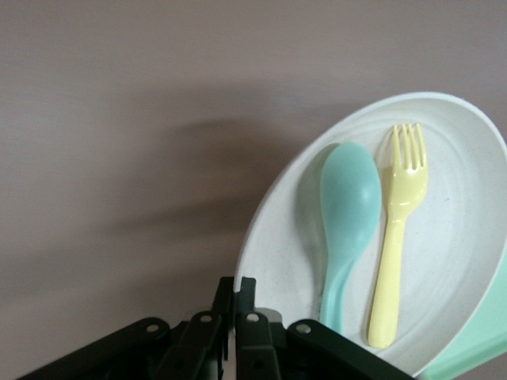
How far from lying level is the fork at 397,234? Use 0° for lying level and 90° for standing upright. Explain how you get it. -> Ends: upper 415,123; lower 377,348
Axis, lower to upper (right, down, forward): [0.02, -0.96, -0.28]
Up: [0.33, 0.20, -0.92]
Result: 4 deg
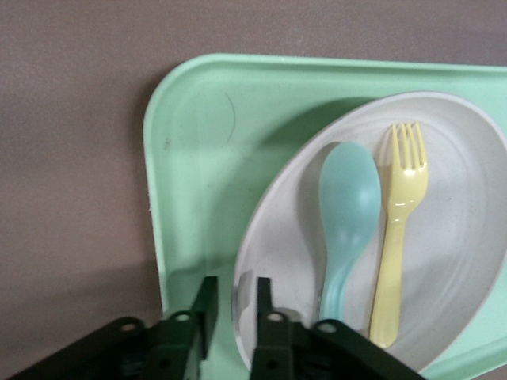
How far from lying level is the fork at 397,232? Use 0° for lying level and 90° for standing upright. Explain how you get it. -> Ends: lower 378,346; upper 414,122
Axis, upper to lower (right, down, forward): [0.05, 0.92, 0.39]
Up: [0.33, 0.28, -0.90]
Result: 4 deg
